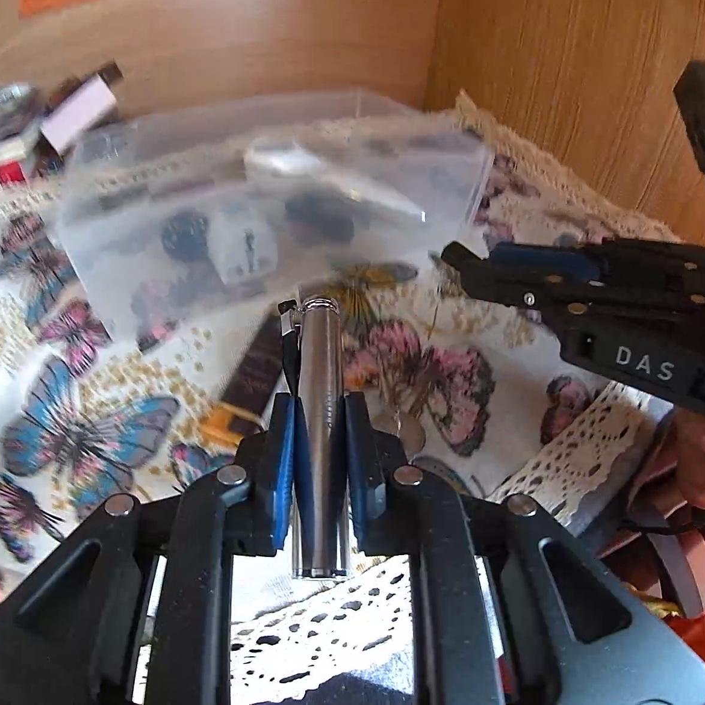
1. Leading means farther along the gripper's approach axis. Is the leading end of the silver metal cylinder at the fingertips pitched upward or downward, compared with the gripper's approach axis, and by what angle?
upward by 31 degrees
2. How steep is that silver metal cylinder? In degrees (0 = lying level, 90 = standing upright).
1 degree
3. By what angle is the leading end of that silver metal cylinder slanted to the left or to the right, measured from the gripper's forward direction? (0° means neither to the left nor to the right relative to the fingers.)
to the left by 1 degree
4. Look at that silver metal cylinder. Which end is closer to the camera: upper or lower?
the lower end
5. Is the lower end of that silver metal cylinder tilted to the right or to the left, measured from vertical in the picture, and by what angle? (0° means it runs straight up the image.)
to the right by 1 degree
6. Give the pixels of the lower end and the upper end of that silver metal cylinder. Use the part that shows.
(323, 577) and (319, 297)
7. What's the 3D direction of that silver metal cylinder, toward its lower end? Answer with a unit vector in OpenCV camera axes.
(0.07, 0.79, -0.61)
